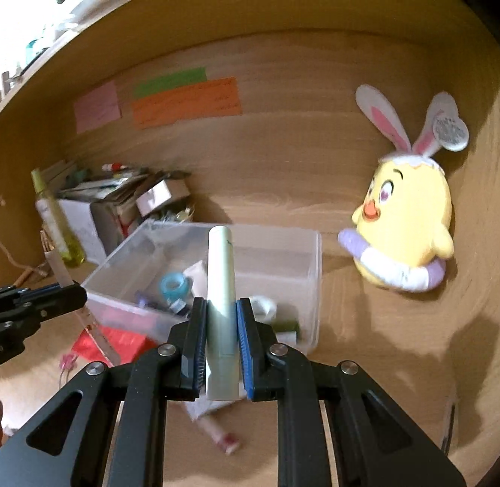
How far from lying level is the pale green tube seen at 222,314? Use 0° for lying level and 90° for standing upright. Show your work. Ends: lower 224,401; upper 219,226
Axis, upper to lower (right, down, forward): x=0.09, y=0.83, z=-0.55
Up: x=-0.07, y=-0.82, z=-0.57
Result: 22°
